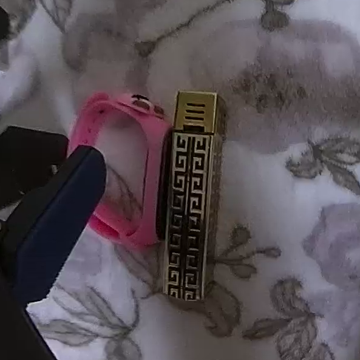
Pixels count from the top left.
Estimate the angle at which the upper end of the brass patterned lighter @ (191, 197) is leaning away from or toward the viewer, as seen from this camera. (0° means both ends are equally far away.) 5 degrees toward the viewer
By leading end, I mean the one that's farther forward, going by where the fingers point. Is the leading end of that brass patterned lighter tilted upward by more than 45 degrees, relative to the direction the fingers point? Yes
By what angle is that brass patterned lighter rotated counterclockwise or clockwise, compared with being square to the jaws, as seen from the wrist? 5 degrees clockwise
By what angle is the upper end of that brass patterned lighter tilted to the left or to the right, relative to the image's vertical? 5 degrees to the right
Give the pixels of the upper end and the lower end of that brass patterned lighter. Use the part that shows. (202, 91) and (184, 300)
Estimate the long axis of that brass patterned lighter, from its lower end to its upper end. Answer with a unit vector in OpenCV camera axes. x=0.10, y=-0.99, z=-0.04
